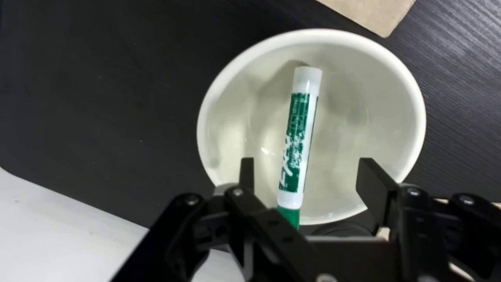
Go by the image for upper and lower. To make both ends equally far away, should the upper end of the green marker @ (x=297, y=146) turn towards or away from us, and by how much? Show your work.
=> Ends: upper (x=308, y=66); lower (x=285, y=226)
Axis, lower to upper (right, down, forward): (0.12, -0.99, -0.12)
Result: Turn it away from us by 7°.
